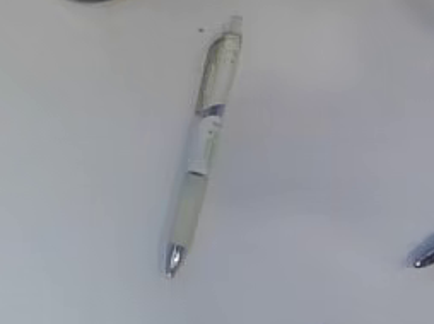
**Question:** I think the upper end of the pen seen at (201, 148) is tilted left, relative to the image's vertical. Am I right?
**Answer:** Nope.

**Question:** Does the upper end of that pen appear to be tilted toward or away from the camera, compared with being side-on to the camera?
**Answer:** Away.

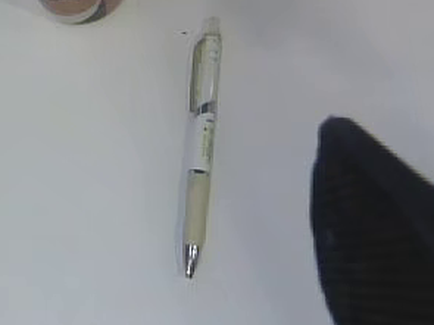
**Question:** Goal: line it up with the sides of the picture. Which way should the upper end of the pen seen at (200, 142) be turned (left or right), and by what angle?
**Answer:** Turn it left by 4°.

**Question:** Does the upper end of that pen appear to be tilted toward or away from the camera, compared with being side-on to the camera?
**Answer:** Away.

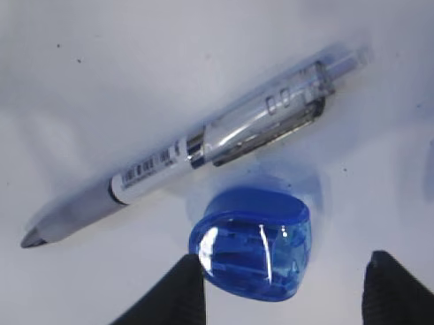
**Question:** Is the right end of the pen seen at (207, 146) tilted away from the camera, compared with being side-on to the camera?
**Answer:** Nope.

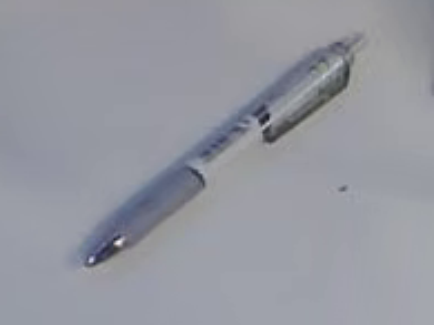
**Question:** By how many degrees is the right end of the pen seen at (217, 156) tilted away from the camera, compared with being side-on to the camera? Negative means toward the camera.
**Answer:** 30

